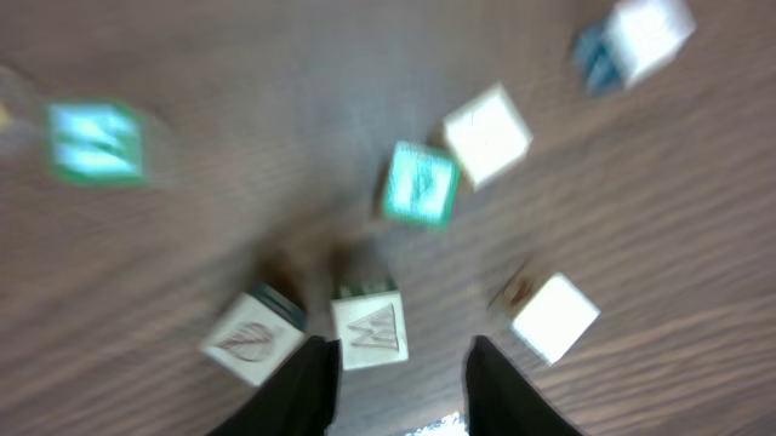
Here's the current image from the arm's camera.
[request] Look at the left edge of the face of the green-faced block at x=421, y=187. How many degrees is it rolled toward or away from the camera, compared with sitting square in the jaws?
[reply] toward by 7 degrees
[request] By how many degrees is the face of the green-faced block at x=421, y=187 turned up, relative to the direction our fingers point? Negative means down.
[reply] 23
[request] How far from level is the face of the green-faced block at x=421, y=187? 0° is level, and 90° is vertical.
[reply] 0 degrees
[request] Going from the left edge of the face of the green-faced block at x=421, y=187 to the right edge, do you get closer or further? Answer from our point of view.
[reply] further
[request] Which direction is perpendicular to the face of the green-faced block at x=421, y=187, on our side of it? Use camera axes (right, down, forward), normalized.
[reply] (0.11, 0.05, -0.99)
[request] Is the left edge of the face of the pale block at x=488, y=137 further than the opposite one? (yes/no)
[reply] no
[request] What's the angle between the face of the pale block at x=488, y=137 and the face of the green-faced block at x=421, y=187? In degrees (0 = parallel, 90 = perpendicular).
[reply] 3 degrees
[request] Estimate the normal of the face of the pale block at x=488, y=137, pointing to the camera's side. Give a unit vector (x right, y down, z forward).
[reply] (0.14, 0.11, -0.98)
